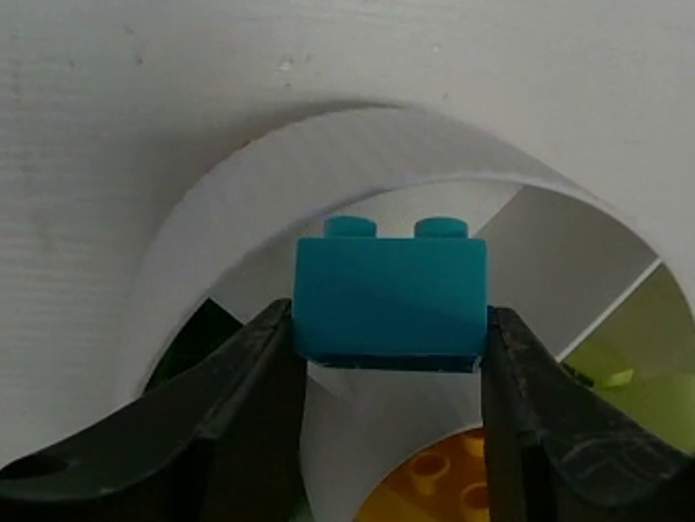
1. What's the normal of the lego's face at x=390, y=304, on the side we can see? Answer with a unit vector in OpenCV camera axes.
(-0.11, -0.18, -0.98)
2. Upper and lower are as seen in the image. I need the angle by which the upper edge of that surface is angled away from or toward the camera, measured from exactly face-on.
7 degrees away
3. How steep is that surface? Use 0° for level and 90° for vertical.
38 degrees
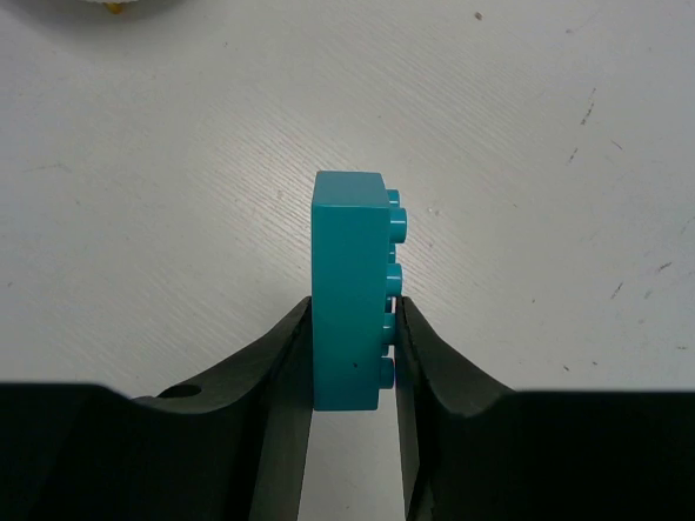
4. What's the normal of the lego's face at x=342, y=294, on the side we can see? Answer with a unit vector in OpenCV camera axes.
(0.02, 0.39, -0.92)
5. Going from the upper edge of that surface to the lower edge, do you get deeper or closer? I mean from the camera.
deeper
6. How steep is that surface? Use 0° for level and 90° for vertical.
30 degrees
